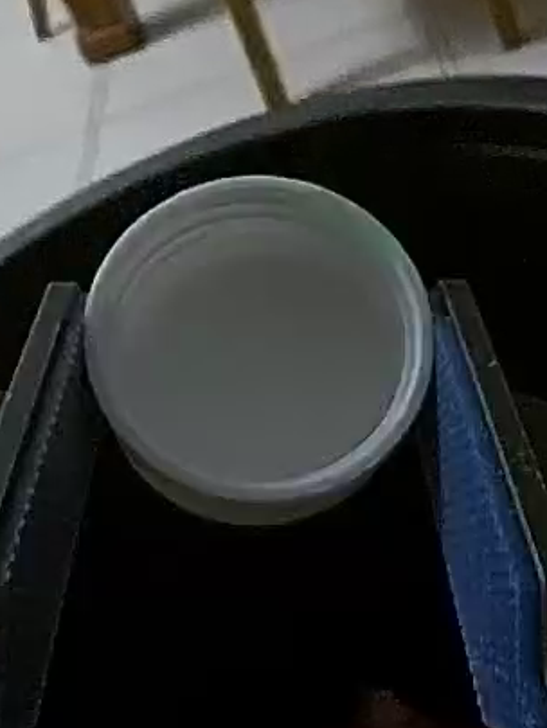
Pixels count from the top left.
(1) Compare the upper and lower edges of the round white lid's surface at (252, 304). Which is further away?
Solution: upper
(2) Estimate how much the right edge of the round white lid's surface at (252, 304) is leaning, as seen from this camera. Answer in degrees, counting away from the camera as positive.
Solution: 4
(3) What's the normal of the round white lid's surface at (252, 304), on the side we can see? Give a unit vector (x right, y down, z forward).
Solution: (0.08, -0.23, -0.97)
